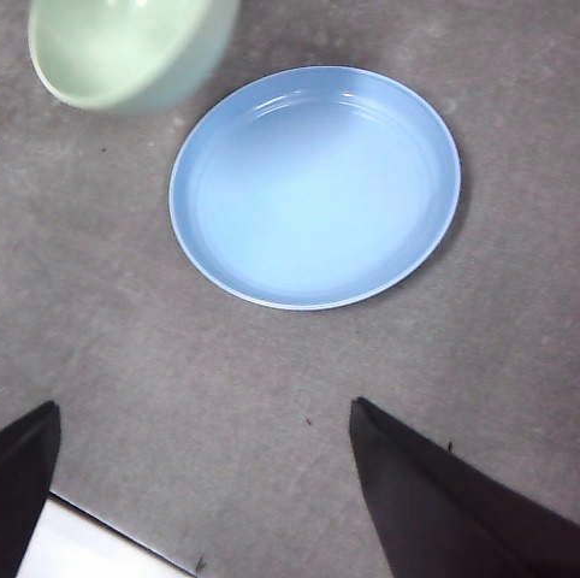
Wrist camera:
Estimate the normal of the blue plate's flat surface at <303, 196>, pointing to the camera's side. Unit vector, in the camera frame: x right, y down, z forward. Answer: [-0.07, -0.37, -0.93]
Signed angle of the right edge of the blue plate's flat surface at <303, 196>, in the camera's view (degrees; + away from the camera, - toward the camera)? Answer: -4
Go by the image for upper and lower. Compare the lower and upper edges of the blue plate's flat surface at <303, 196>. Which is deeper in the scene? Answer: Upper
